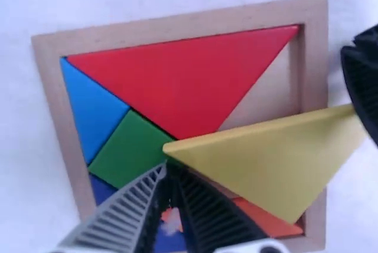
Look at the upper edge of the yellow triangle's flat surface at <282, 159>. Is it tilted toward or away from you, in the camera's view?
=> Toward me.
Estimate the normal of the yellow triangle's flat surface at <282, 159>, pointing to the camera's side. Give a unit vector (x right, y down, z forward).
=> x=0.01, y=0.40, z=-0.92
